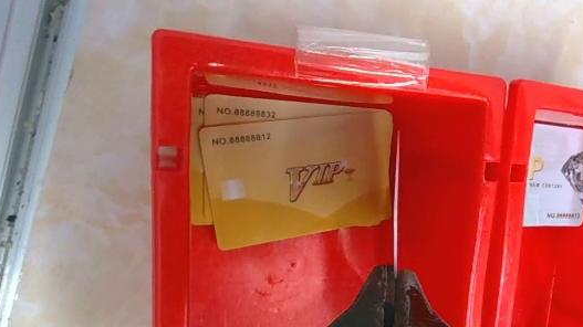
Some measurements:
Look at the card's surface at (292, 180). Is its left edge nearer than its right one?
Yep.
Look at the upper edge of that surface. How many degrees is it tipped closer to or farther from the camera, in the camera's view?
Closer by 7 deg.
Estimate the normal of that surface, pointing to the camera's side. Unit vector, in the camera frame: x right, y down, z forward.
[0.23, 0.08, -0.97]
